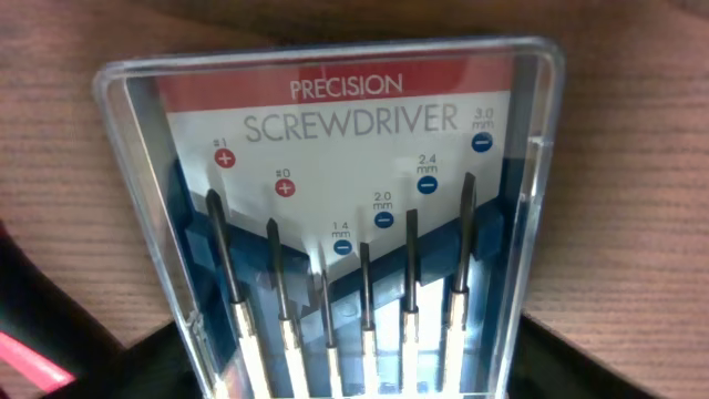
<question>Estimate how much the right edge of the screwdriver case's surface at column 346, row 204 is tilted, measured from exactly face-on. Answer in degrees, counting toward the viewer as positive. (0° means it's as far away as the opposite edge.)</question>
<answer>2</answer>
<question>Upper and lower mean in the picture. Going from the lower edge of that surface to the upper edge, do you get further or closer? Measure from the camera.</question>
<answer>closer</answer>
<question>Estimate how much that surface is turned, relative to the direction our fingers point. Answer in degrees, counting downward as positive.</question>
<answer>-6</answer>
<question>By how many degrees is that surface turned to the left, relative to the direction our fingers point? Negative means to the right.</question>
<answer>0</answer>
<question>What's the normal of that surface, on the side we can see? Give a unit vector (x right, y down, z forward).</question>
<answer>[-0.01, 0.34, -0.94]</answer>
